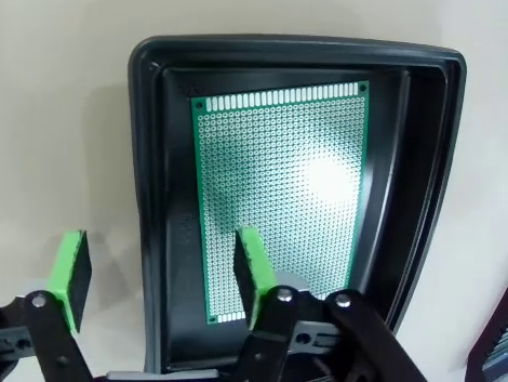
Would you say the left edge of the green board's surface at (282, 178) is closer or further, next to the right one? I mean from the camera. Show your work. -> Normal (right, down, forward): x=0.29, y=0.43, z=-0.85
Result: closer
